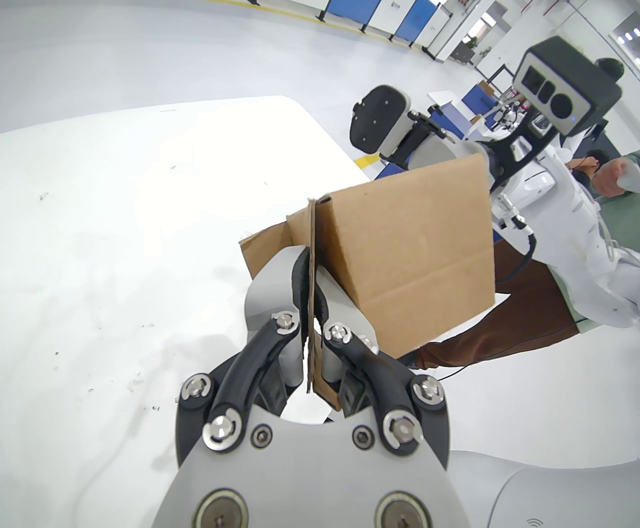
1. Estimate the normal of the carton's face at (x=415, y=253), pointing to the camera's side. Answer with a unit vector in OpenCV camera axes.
[0.32, 0.15, -0.93]
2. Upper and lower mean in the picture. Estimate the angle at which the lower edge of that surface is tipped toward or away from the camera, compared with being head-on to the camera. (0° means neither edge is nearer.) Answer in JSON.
{"direction": "away", "degrees": 9}
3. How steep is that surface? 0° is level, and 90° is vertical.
38 degrees
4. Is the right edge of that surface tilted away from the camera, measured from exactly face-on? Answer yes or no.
yes
